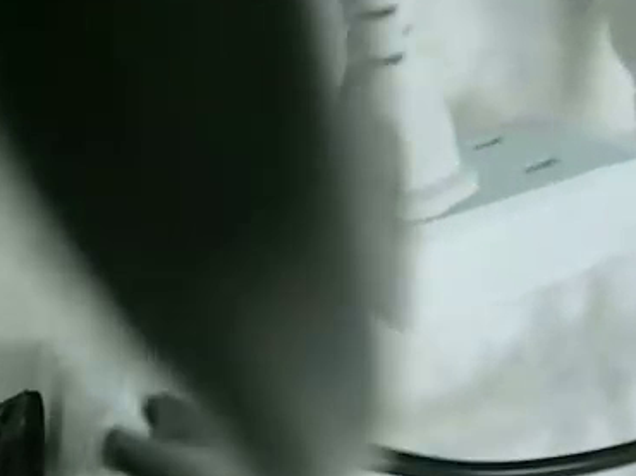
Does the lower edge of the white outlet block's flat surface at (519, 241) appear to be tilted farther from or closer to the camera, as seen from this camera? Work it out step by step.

Normal (right, down, forward): (0.41, 0.19, -0.89)
Result: Farther from the camera

